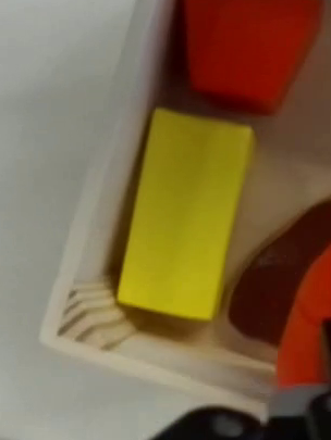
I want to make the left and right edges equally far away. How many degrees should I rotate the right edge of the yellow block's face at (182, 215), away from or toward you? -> Turn it away from me by 4 degrees
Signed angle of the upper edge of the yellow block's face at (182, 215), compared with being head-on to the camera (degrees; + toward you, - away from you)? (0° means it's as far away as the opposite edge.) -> 5
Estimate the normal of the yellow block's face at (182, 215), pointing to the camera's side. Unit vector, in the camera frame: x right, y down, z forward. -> [-0.08, 0.09, -0.99]
